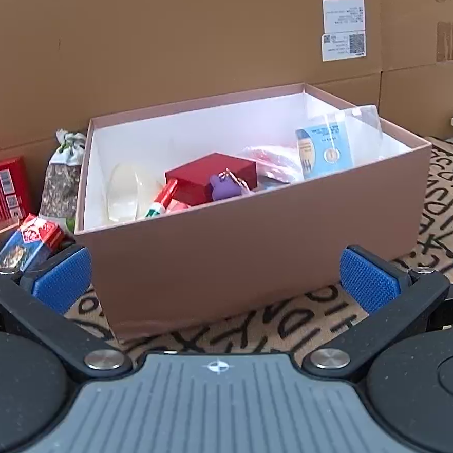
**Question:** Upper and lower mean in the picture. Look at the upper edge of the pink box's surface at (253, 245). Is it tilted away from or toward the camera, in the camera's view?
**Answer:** Toward

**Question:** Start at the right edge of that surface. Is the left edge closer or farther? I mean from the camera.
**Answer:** Closer

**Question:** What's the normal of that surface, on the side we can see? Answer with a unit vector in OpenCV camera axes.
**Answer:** (0.28, 0.53, -0.80)

